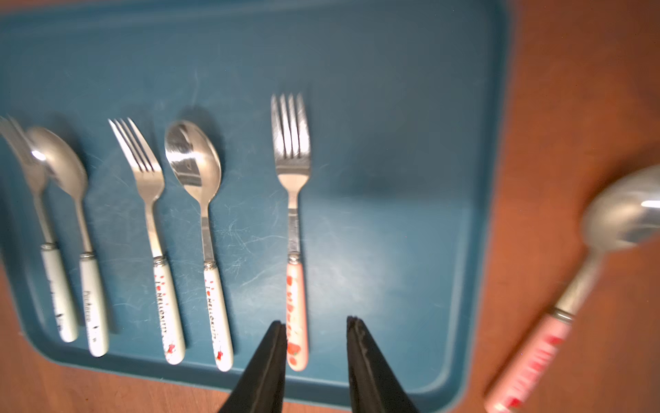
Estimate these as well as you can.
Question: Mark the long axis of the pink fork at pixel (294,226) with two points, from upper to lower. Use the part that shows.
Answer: (291,93) and (297,371)

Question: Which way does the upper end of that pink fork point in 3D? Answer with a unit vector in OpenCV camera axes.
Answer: x=0.00, y=-0.99, z=-0.13

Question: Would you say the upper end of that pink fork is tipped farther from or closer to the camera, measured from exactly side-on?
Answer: closer

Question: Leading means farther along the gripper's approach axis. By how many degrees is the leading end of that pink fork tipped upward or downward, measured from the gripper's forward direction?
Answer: 70 degrees up

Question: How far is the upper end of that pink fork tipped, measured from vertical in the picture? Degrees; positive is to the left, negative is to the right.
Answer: 1

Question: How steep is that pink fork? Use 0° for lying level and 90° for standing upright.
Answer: 4 degrees

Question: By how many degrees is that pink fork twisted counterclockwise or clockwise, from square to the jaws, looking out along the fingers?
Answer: 1 degree CCW

